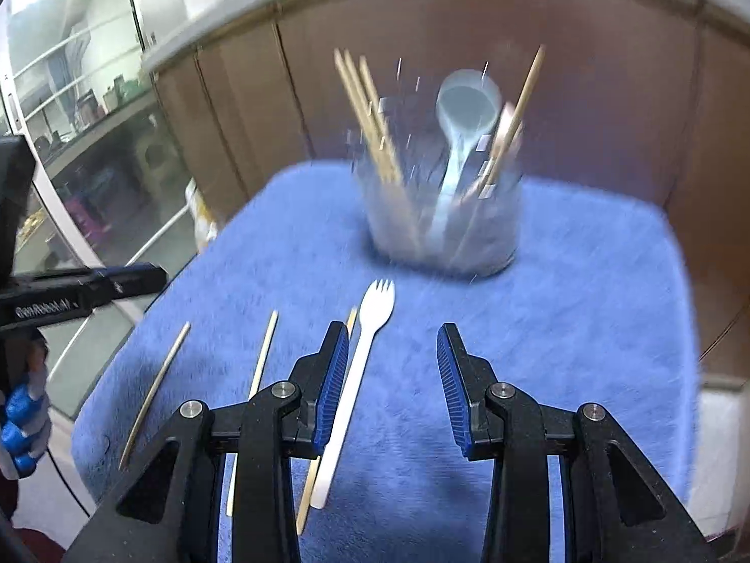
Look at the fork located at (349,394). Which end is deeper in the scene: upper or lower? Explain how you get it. Ends: upper (385,279); lower (315,507)
Axis, lower to upper (right, down, forward): x=0.26, y=-0.78, z=0.58
Result: upper
